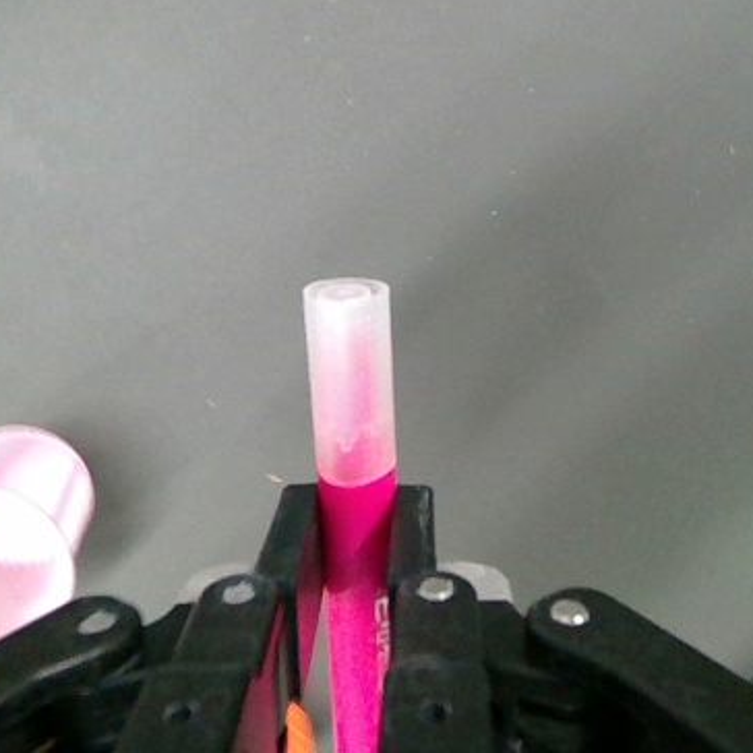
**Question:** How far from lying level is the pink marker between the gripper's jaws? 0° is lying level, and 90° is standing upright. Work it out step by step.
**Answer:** Ends: upper (x=347, y=279); lower (x=361, y=752)
Axis, lower to upper (right, down, forward): (-0.03, -0.96, -0.27)
Up: (0.19, 0.26, -0.95)
Result: 0°

